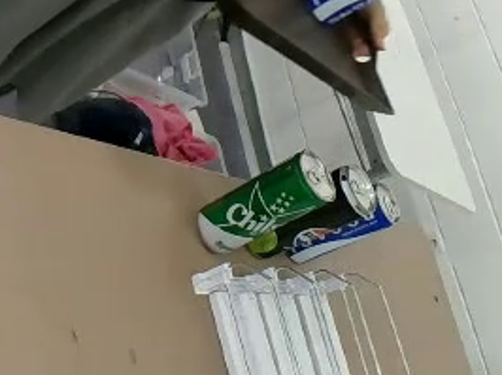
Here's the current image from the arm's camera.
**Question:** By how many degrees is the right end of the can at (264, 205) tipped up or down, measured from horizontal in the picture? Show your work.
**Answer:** Ends: right (327, 172); left (202, 239)
Result: 28° up

